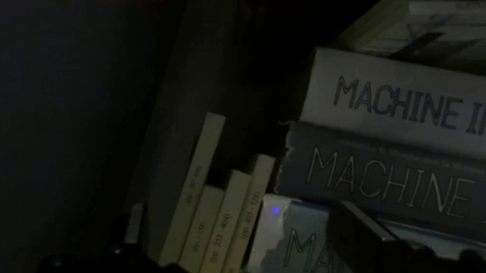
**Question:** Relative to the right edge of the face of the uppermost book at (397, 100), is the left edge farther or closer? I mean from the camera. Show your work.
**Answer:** Normal (right, down, forward): [0.13, -0.14, -0.98]
Result: Closer

